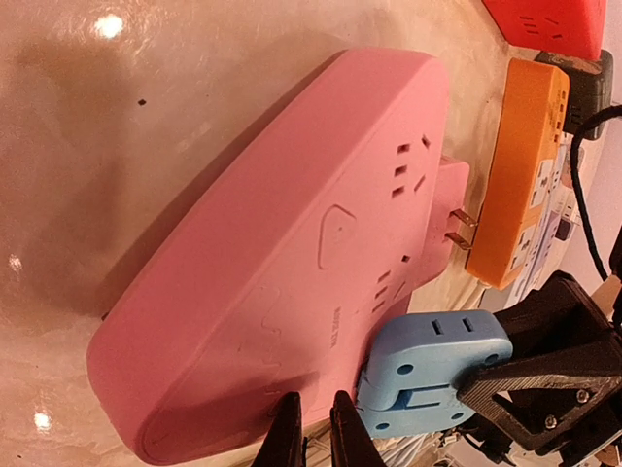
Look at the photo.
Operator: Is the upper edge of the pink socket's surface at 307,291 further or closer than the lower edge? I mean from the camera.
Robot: Closer
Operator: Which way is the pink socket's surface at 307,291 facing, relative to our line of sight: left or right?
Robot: Right
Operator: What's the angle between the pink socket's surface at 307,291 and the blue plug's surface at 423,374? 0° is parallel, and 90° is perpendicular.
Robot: 45 deg
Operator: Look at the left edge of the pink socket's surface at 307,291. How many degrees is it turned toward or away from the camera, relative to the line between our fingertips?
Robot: Toward by 45 deg
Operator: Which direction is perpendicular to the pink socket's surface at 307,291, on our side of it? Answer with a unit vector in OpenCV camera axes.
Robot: (0.72, 0.34, -0.61)
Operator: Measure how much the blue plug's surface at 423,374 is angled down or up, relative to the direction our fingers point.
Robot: Down by 1 deg
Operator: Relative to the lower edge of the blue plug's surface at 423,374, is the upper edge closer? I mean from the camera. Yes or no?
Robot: Yes
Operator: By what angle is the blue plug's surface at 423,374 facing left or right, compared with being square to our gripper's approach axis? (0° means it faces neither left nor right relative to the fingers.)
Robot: Right by 1 deg
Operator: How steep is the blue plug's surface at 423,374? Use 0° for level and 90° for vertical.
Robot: 35 deg
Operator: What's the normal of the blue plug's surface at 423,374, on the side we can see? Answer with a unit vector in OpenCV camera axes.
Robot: (0.02, 0.46, -0.89)
